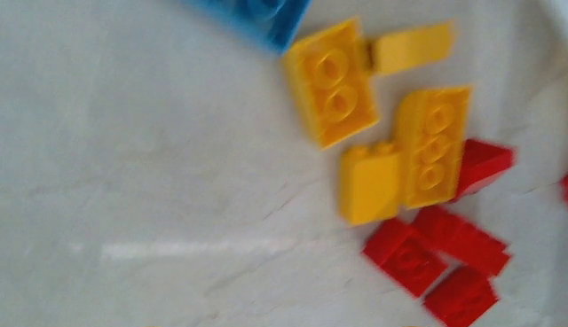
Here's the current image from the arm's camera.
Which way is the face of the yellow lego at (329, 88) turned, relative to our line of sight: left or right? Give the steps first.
Normal (right, down, forward): (0.30, 0.27, -0.92)
Result: right
